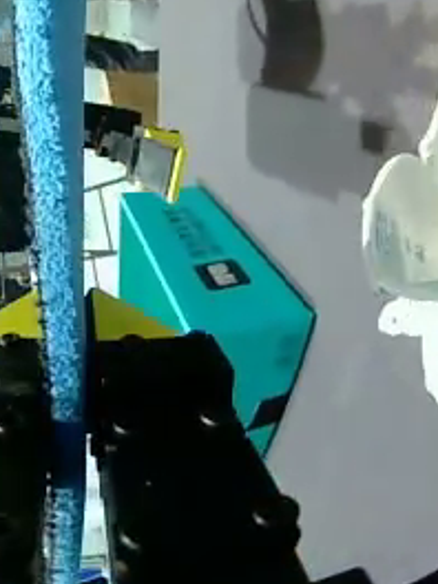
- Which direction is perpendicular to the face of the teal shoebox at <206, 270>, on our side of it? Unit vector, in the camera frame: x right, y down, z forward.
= [0.10, -0.80, -0.60]
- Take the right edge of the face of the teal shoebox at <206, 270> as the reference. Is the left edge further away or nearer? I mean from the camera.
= nearer
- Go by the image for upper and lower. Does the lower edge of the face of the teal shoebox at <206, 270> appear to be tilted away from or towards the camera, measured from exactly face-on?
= towards
